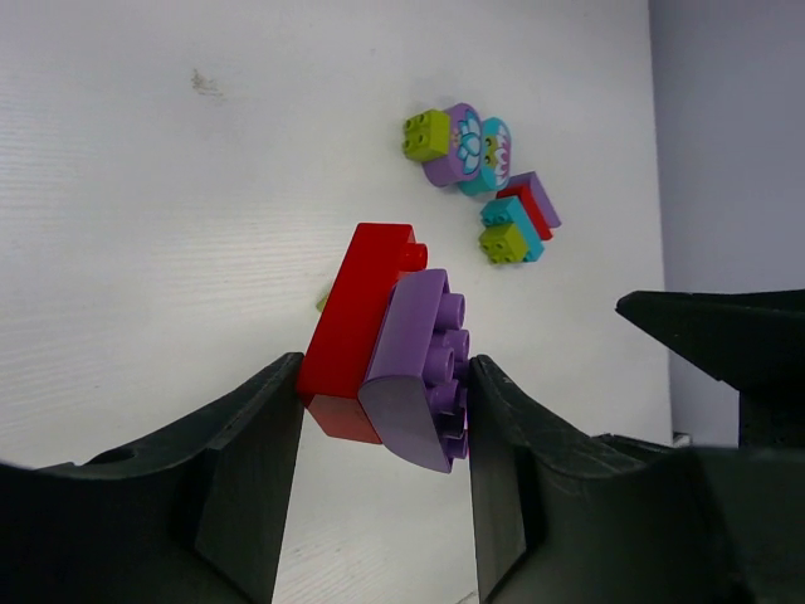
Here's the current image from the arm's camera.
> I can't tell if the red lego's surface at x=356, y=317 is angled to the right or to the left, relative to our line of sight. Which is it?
Left.
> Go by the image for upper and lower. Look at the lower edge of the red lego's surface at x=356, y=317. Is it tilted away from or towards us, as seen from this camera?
Towards.
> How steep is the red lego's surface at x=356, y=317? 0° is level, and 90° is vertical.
61 degrees.
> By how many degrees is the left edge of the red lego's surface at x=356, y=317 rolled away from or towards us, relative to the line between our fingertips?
11 degrees away.
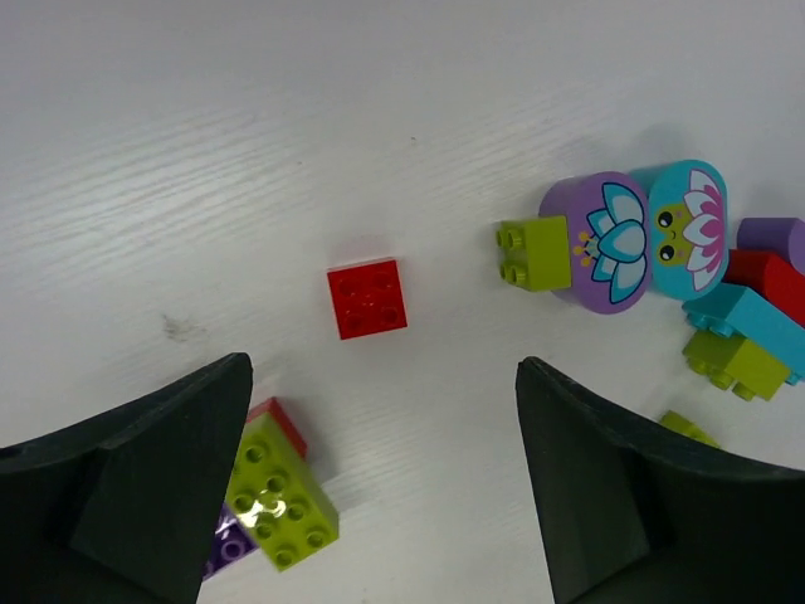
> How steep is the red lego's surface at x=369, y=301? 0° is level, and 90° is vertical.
3 degrees.
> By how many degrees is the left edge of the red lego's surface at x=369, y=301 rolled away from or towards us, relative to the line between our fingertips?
7 degrees towards.
